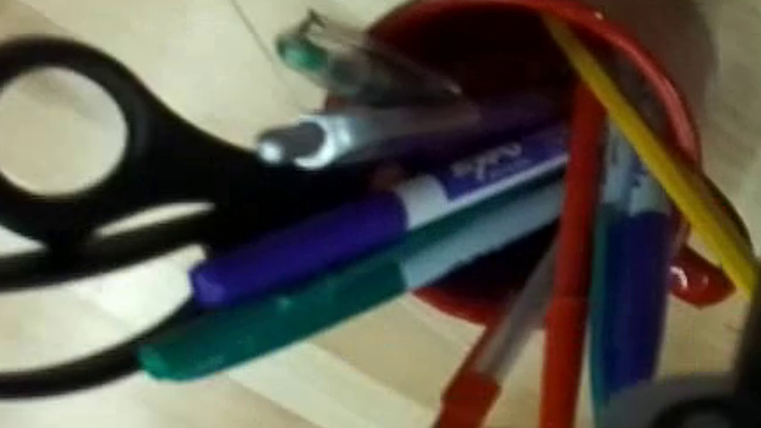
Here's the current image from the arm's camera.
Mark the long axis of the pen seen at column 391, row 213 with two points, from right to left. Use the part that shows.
column 568, row 140 and column 193, row 295
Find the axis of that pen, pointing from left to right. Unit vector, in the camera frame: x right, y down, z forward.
[0.82, -0.36, 0.44]
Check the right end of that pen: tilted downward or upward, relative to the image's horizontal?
Up.
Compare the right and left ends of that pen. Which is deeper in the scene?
Right.
